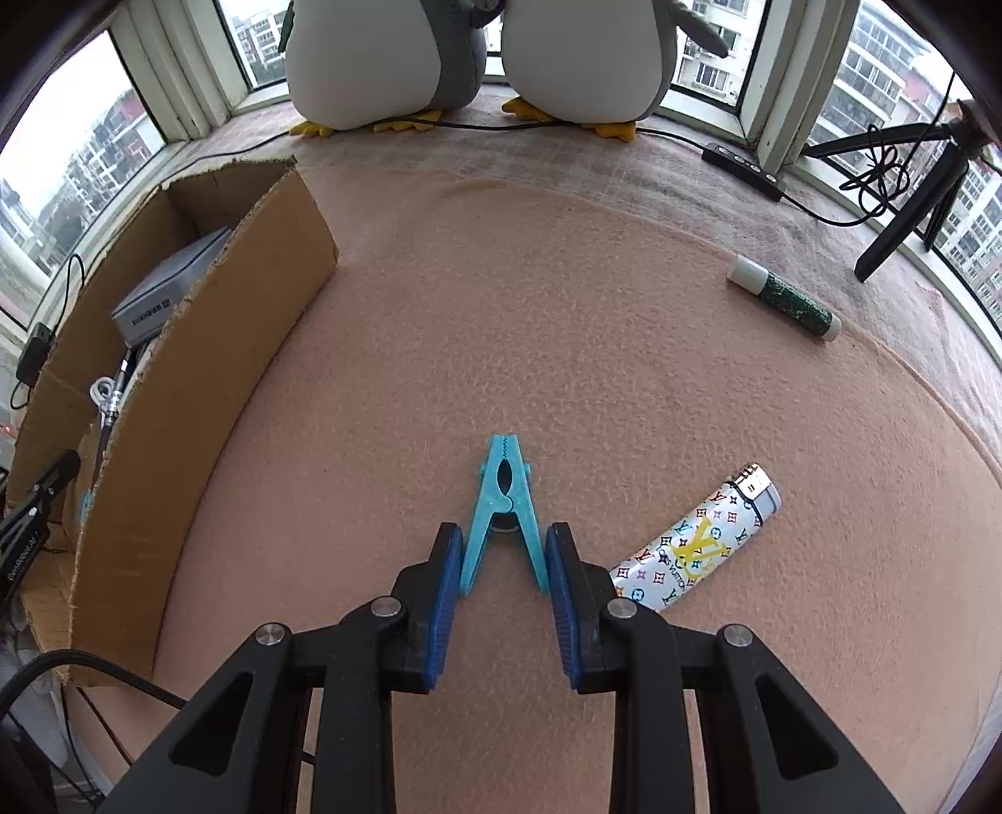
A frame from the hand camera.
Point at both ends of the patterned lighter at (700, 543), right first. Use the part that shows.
(770, 477) and (624, 601)
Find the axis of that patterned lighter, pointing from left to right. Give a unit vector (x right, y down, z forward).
(0.85, -0.49, 0.17)
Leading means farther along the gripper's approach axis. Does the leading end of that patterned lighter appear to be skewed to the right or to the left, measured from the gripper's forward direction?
right
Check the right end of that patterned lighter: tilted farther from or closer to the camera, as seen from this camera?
farther
